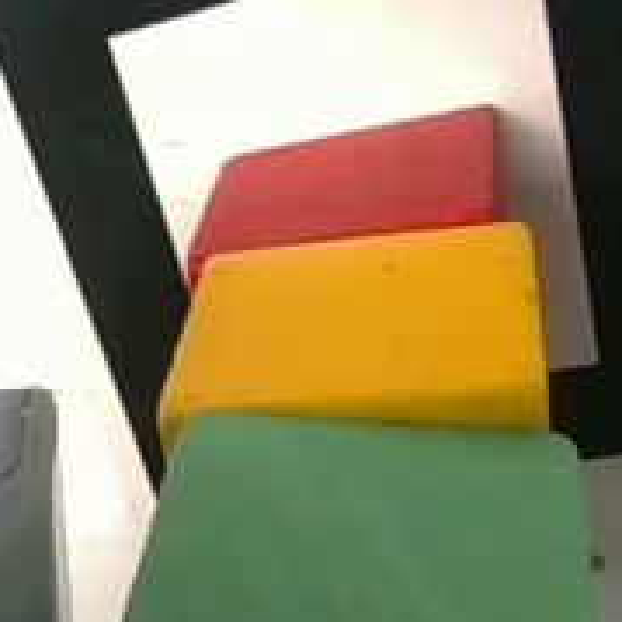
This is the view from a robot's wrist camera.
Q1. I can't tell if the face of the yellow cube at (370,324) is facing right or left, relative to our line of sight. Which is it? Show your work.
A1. Normal (right, down, forward): (-0.11, -0.89, -0.45)
Result: Left.

